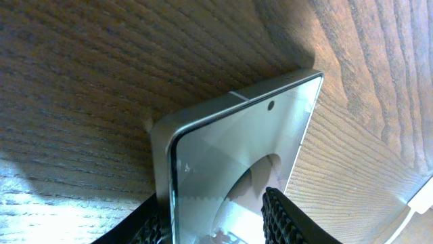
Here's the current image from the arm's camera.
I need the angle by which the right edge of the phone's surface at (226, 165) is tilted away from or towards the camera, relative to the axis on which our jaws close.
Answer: 36° away from the camera
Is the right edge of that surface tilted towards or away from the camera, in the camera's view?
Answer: away from the camera
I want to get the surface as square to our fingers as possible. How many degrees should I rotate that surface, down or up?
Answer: turn it 6° up
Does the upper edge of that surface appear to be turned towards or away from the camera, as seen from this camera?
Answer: towards the camera
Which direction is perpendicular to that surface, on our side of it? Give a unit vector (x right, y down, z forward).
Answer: x=0.58, y=0.43, z=-0.69
